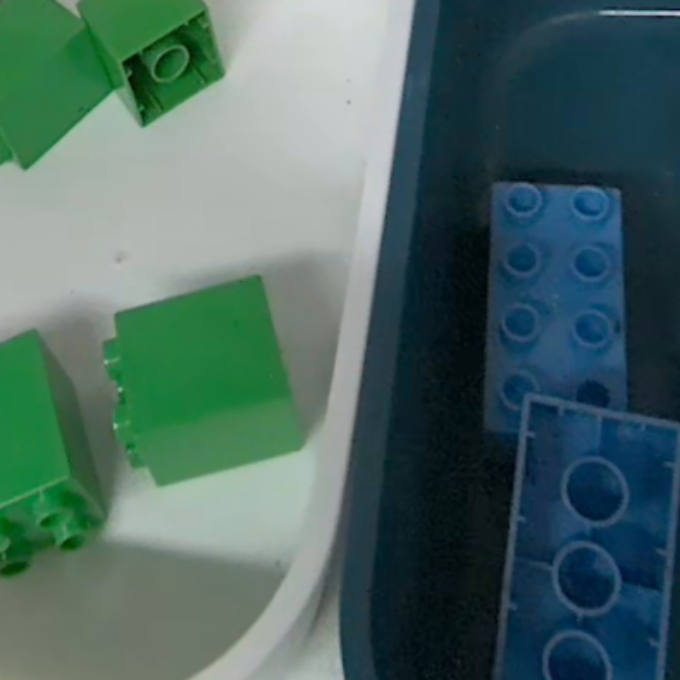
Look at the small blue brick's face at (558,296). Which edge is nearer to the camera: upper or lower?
the lower edge
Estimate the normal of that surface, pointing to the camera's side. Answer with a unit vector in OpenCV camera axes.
(-0.08, -0.41, -0.91)
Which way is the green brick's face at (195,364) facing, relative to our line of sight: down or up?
up
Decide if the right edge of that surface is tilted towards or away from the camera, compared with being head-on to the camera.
towards the camera
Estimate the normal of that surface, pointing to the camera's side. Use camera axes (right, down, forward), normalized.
(-0.08, -0.43, -0.90)
